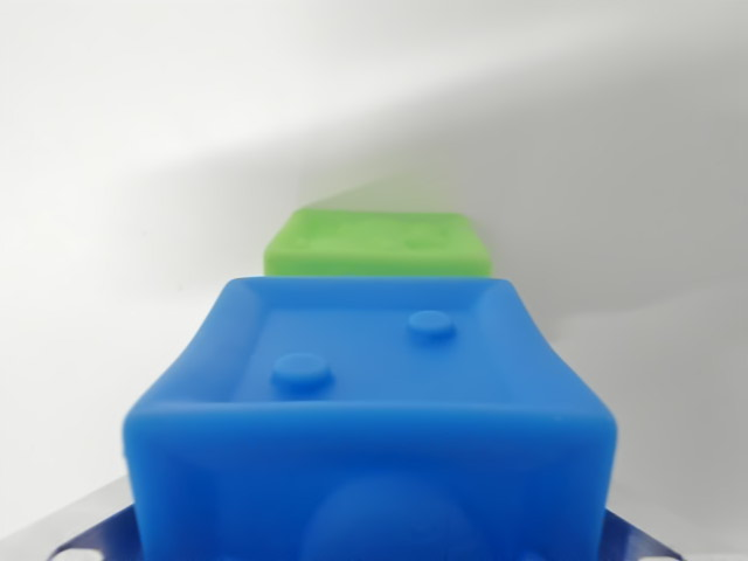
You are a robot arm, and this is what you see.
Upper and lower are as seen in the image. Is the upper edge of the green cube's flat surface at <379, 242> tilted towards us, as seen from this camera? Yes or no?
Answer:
No
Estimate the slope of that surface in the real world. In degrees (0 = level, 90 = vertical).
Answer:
88°
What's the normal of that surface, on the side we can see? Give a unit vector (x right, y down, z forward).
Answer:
x=0.03, y=-0.95, z=-0.31
